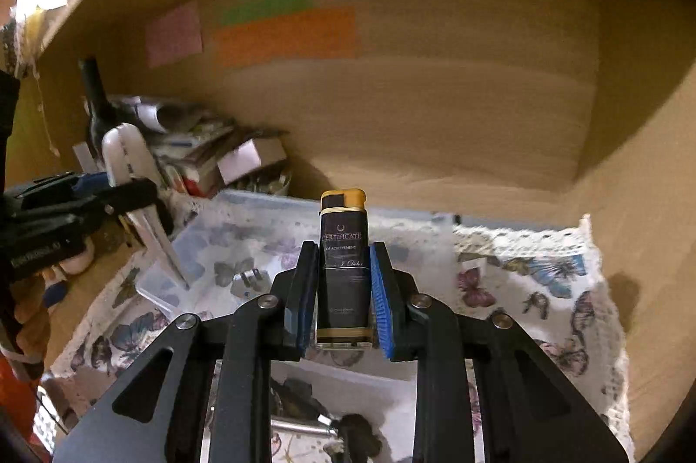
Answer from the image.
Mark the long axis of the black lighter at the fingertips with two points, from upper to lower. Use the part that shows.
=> (342,188) and (346,348)
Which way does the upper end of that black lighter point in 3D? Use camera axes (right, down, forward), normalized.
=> x=-0.03, y=-0.88, z=0.48
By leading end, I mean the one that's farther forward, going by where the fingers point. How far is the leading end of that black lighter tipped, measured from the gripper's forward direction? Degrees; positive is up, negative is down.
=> 37
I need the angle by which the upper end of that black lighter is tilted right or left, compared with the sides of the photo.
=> Left by 1°
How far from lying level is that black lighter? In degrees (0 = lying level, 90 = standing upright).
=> 17°
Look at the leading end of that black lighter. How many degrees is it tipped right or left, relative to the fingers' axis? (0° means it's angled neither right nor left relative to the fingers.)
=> Left by 1°
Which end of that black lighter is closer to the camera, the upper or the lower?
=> Lower
